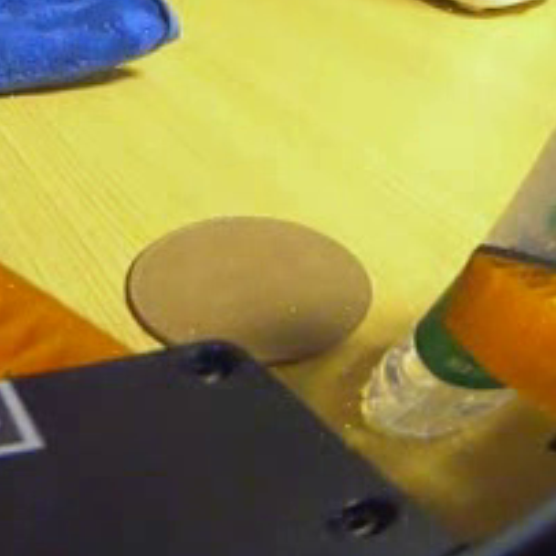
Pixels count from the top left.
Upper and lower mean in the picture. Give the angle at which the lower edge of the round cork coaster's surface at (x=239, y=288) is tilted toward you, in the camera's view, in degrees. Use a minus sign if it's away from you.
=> 48
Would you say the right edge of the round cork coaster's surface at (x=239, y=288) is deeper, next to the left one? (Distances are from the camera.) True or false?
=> True.
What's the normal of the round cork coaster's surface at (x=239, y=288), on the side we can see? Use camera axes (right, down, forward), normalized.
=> [0.33, -0.72, -0.62]
